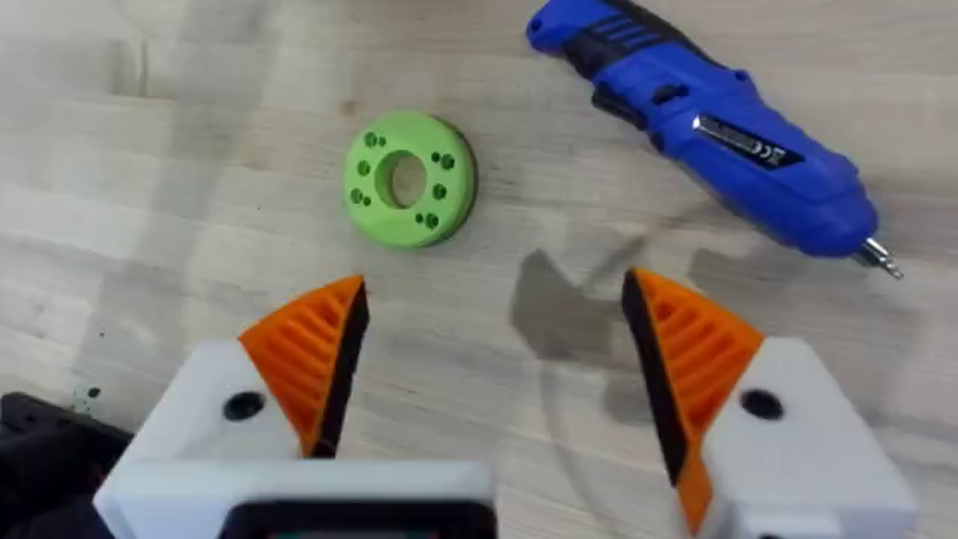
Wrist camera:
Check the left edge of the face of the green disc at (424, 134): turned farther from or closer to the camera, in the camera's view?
farther
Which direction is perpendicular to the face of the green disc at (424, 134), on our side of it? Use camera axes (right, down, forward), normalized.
x=-0.34, y=0.06, z=-0.94
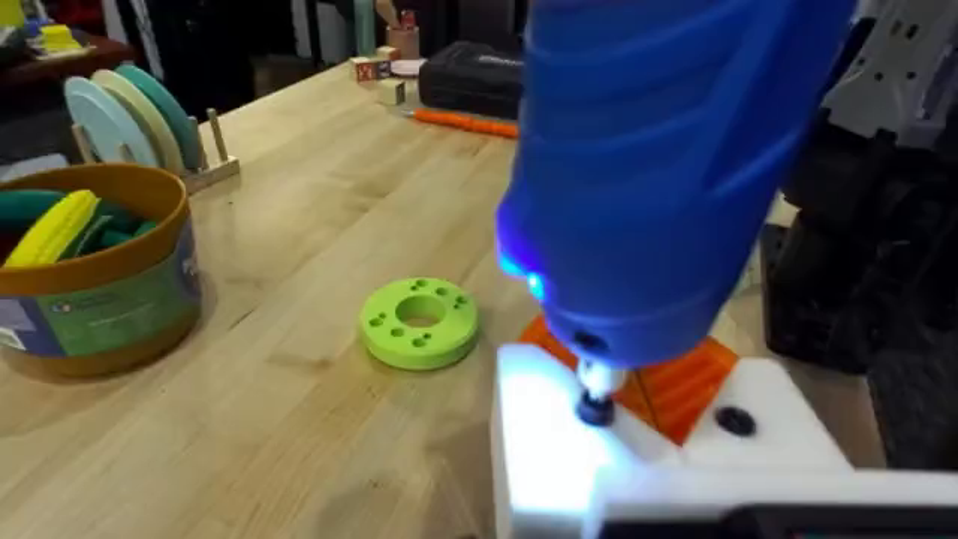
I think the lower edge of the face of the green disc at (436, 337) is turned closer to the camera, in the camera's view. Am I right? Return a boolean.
true
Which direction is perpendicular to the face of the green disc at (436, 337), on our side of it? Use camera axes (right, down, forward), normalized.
x=0.05, y=-0.80, z=-0.60
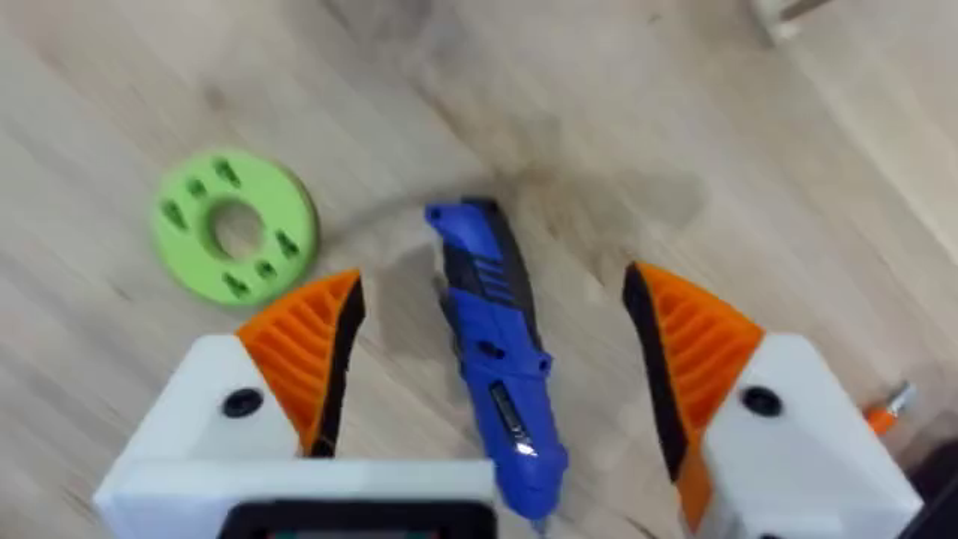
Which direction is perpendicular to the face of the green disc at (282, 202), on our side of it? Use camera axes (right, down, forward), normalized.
x=0.07, y=0.18, z=-0.98
